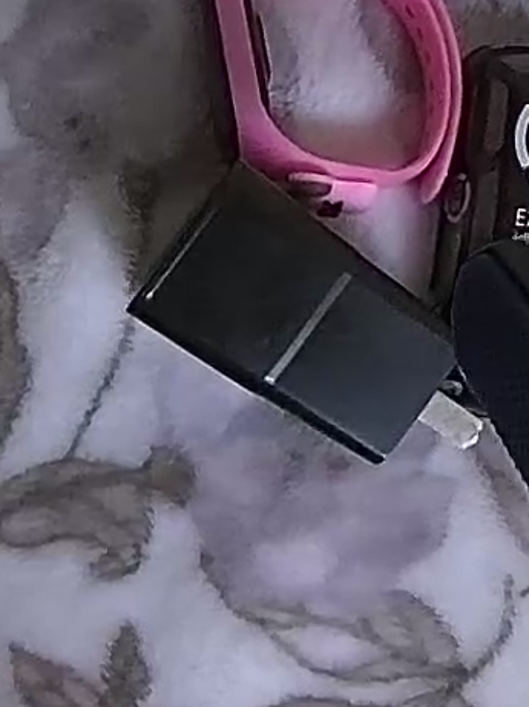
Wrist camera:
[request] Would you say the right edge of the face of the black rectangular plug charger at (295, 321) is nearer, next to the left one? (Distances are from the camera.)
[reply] no
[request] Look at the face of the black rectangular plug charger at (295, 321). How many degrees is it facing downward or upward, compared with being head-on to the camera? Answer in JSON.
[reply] {"direction": "down", "degrees": 6}
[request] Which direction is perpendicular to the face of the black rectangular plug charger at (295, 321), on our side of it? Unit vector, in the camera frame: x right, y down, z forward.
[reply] (0.13, 0.15, -0.98)
